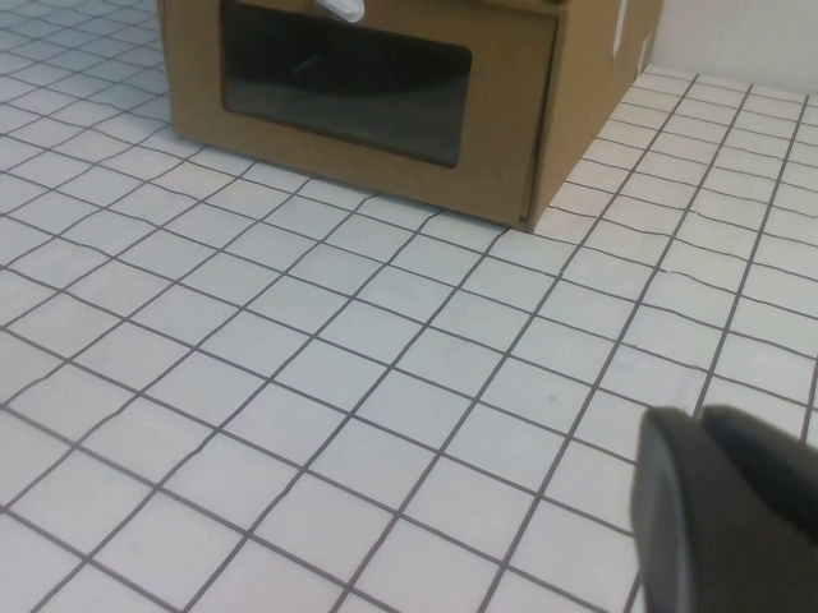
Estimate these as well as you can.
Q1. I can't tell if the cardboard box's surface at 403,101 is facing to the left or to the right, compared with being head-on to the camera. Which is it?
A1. Left.

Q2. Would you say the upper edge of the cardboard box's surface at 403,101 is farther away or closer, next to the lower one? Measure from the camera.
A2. Closer.

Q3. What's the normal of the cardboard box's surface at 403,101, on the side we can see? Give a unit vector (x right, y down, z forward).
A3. (-0.45, 0.48, -0.75)

